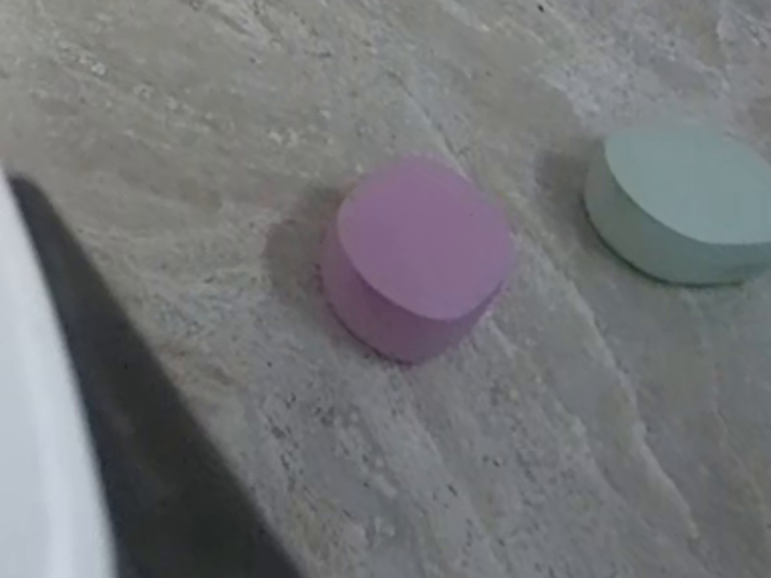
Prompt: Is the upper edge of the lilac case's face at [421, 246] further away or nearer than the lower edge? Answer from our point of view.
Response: Further away.

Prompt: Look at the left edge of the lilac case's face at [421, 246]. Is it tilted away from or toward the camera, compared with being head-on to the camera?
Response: Toward.

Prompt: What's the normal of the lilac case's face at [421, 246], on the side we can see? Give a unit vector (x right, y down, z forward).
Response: x=0.36, y=-0.55, z=-0.75

